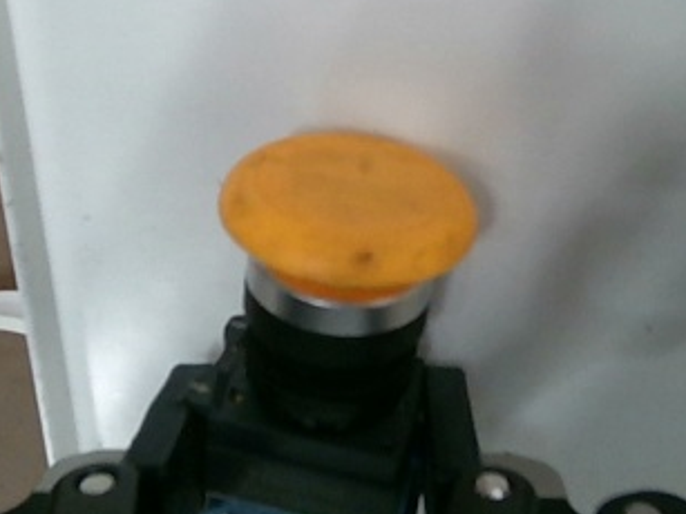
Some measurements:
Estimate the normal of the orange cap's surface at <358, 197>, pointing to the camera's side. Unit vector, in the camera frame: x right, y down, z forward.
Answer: [0.07, -0.74, -0.67]
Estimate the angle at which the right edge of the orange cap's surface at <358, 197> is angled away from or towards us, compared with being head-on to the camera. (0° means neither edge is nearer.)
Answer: away by 8°
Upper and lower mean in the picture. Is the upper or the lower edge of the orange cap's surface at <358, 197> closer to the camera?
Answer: lower
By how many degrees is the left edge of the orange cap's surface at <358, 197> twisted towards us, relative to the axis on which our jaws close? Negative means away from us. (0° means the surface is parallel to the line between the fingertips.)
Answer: 6
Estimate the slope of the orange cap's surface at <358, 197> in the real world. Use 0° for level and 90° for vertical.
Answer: 80°
